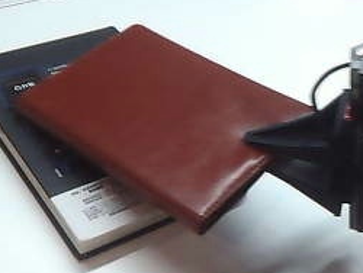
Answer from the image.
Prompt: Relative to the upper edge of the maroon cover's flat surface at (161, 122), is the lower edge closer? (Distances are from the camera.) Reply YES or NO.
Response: YES

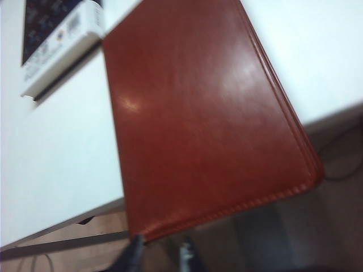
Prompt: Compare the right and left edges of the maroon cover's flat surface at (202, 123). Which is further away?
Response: Left

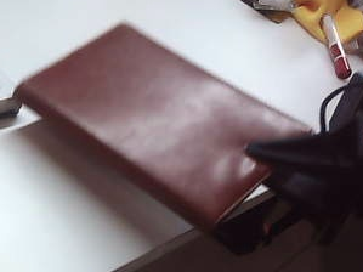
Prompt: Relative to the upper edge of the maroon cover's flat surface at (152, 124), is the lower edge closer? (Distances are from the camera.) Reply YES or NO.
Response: YES

